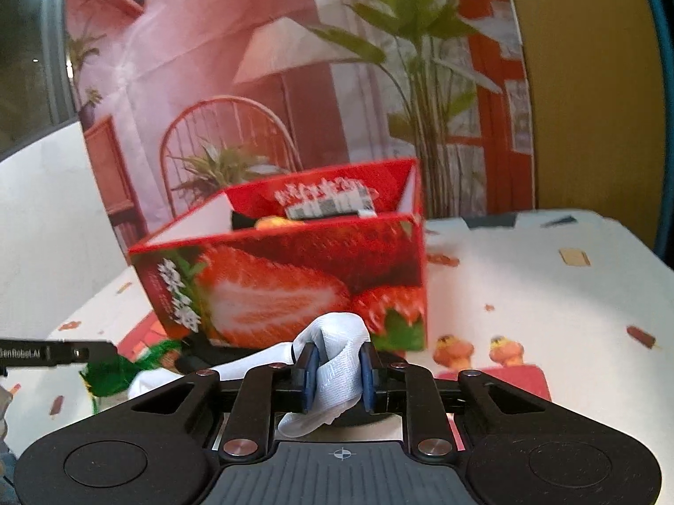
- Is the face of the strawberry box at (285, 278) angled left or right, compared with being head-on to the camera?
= left
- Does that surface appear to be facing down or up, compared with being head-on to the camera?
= down
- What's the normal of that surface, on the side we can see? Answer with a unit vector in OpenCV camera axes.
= (-0.21, 0.45, -0.87)
